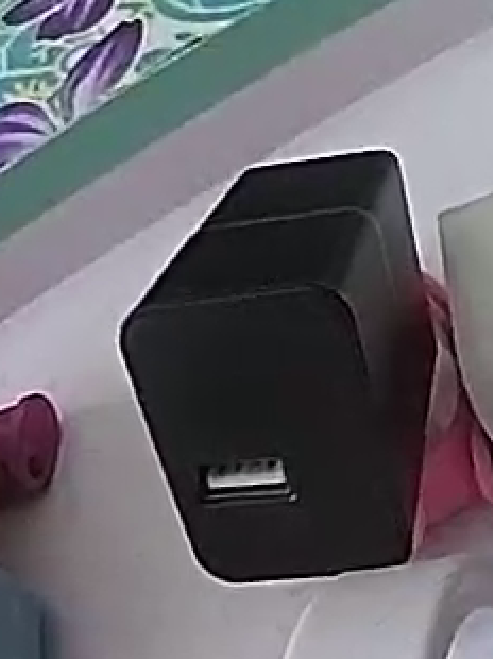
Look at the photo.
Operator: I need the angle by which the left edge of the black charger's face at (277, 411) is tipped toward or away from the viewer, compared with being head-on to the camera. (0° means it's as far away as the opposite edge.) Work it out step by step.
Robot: Normal (right, down, forward): x=-0.26, y=0.46, z=-0.85
Result: 16 degrees away.
